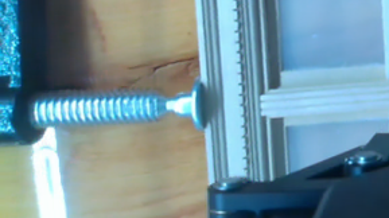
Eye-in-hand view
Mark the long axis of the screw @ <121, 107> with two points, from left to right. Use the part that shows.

<29, 110> and <204, 104>

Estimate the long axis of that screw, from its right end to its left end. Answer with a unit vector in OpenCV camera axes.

[-0.96, 0.00, 0.27]

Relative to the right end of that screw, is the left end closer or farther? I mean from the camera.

farther

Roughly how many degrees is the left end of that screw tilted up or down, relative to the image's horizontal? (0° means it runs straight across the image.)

2° down

